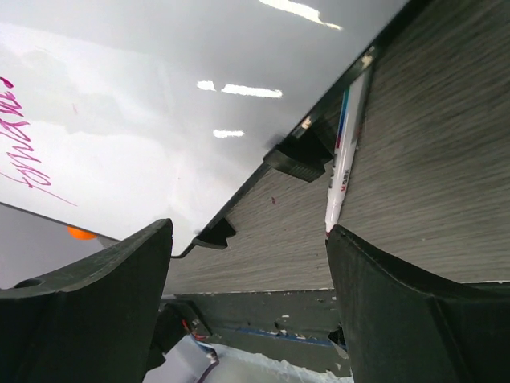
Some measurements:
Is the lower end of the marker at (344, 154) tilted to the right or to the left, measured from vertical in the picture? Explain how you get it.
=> Ends: lower (328, 236); upper (360, 66)
Result: to the left
